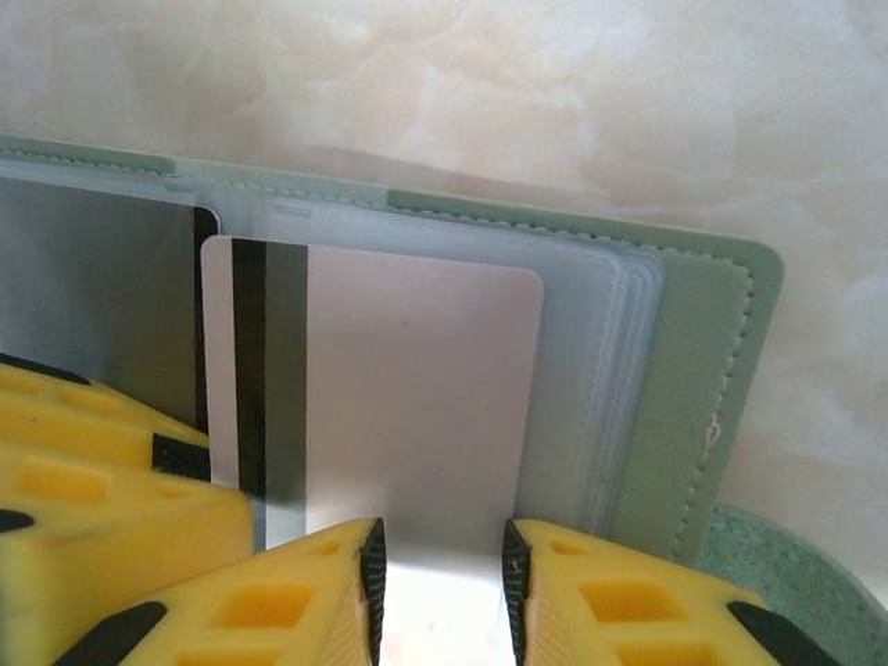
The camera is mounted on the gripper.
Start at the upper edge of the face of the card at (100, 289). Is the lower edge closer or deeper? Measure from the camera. Deeper.
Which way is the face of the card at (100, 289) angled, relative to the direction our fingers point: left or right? Left.
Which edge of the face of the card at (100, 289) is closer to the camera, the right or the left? Right.
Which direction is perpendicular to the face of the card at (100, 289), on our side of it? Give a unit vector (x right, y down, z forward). [-0.32, 0.19, -0.93]
